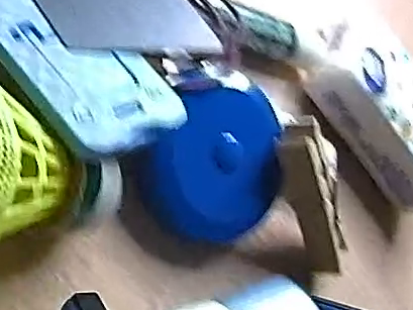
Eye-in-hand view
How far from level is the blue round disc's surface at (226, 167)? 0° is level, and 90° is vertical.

19 deg

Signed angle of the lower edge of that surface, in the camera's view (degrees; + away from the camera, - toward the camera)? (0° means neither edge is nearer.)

-4

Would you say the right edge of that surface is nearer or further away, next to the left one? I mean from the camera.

further away

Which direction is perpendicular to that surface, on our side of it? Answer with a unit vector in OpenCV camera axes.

(0.54, -0.08, -0.84)

